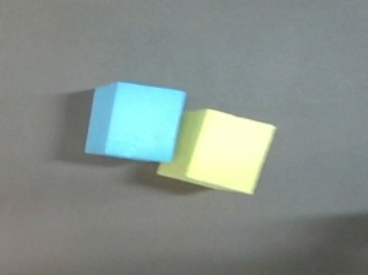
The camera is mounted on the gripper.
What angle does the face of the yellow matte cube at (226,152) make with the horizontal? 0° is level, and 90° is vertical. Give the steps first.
Normal (right, down, forward): [0.43, 0.01, -0.90]
Up: [0.44, 0.01, -0.90]
Result: 1 degree
